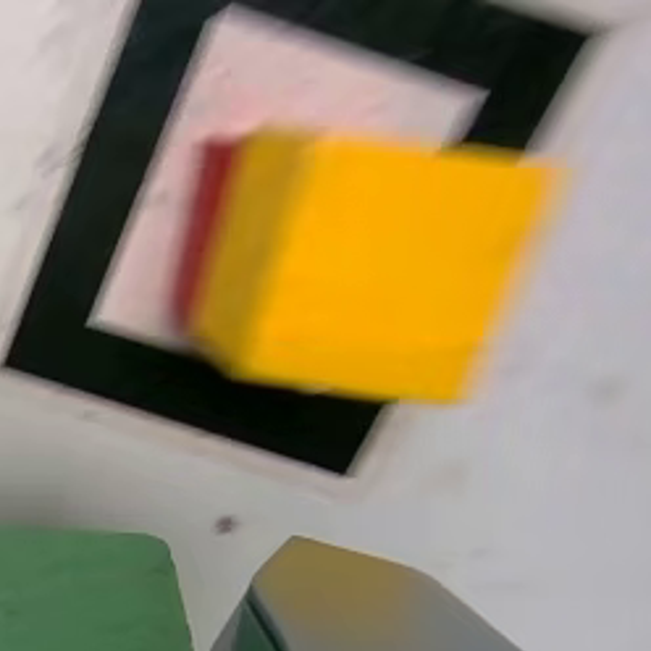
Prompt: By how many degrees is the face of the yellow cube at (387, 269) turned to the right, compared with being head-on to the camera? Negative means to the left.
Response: 19

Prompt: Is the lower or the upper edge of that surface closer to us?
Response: upper

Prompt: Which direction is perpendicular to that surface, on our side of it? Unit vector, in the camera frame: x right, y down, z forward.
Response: x=0.29, y=0.21, z=-0.94

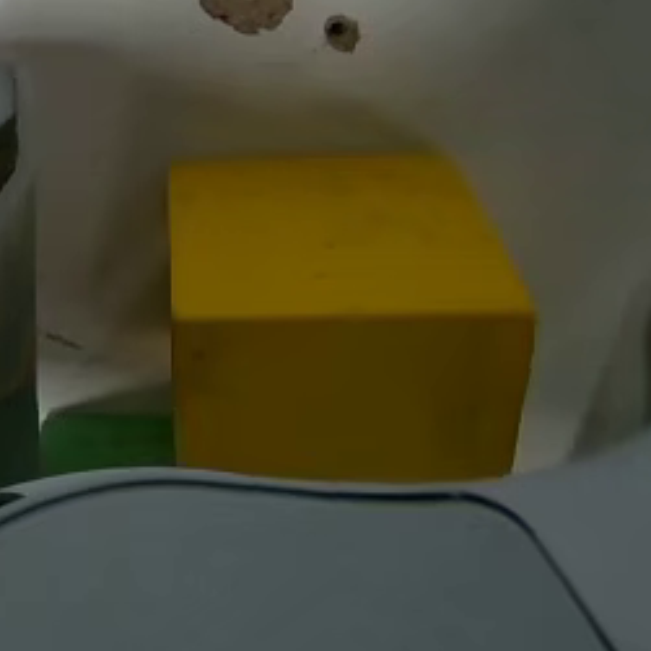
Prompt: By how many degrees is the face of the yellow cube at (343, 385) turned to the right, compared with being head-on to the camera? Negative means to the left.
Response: 12

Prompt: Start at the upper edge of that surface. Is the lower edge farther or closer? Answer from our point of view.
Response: farther

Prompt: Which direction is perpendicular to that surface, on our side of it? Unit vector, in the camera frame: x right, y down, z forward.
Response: x=0.17, y=0.45, z=-0.88

